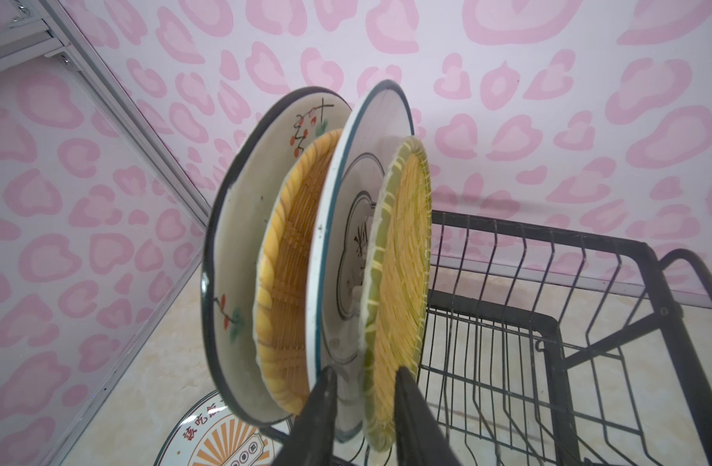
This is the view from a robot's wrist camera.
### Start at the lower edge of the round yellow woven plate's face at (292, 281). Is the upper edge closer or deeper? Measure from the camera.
Closer

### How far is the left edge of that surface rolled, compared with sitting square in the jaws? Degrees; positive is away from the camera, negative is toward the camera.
-64

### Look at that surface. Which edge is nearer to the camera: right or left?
Left

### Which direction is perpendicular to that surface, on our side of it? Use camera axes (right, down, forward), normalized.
(0.89, 0.11, -0.43)

